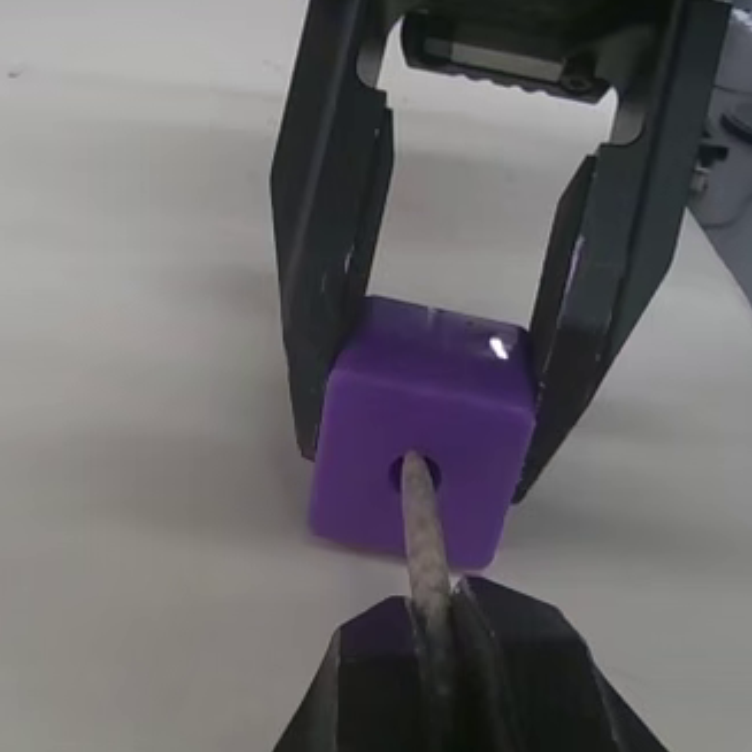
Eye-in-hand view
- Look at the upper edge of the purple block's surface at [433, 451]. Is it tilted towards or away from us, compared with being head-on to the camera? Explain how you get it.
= Normal (right, down, forward): x=-0.11, y=0.39, z=-0.91
Result: Towards.
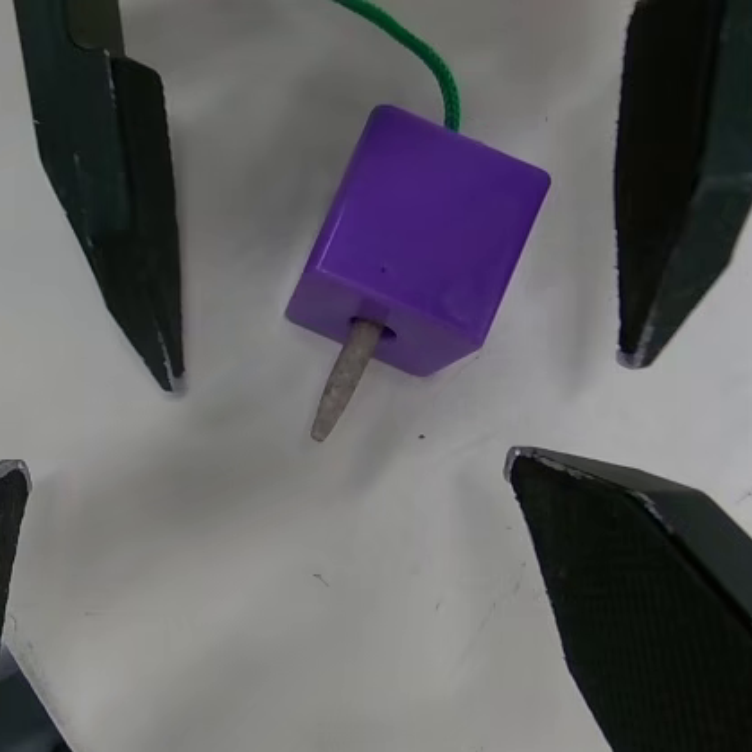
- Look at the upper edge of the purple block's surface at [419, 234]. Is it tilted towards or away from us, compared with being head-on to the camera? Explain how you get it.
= Normal (right, down, forward): x=0.24, y=-0.18, z=-0.95
Result: Away.
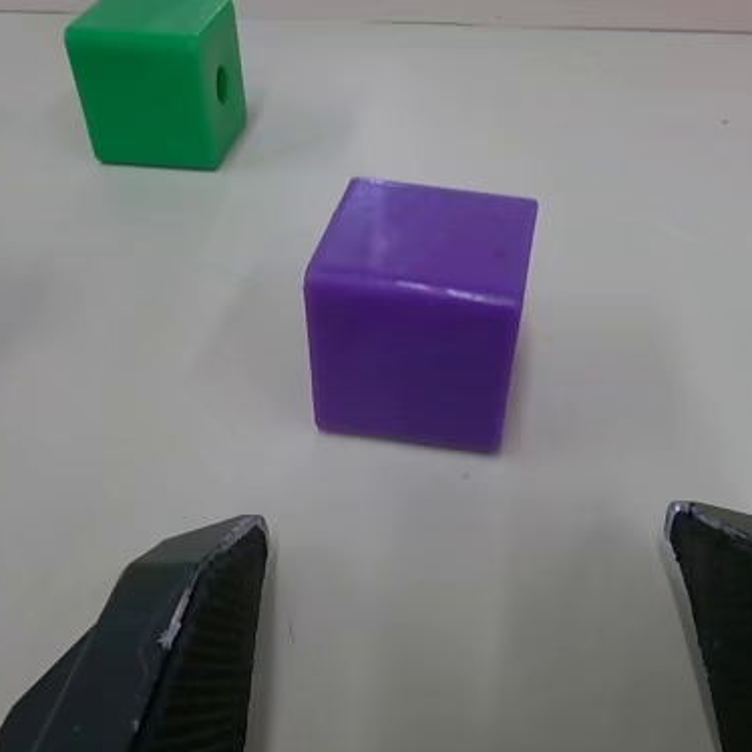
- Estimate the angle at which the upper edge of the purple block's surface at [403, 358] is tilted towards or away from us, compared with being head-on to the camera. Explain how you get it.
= Normal (right, down, forward): x=-0.20, y=0.63, z=-0.75
Result: Towards by 39°.
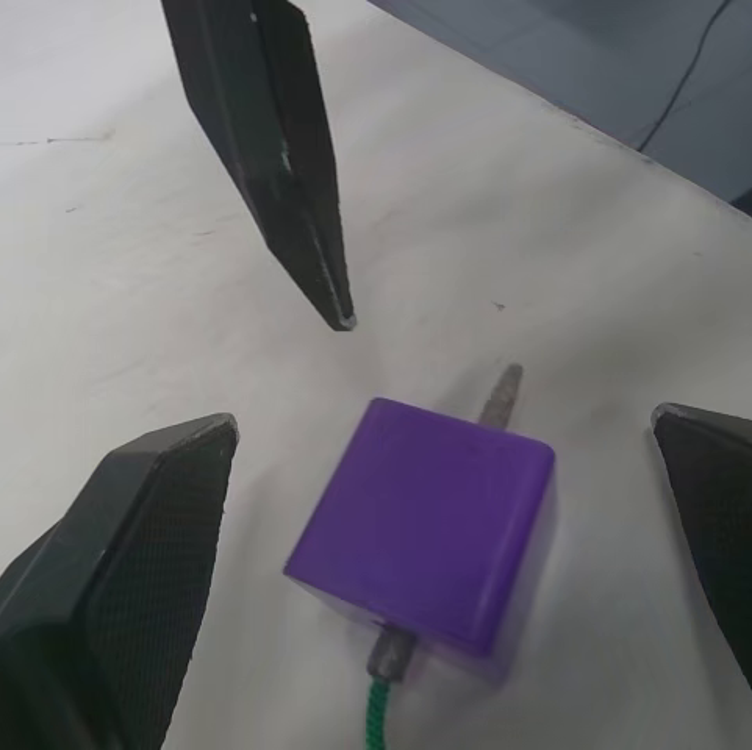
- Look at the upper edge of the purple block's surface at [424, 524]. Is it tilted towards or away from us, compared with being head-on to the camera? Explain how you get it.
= Normal (right, down, forward): x=-0.21, y=-0.56, z=-0.80
Result: Away.
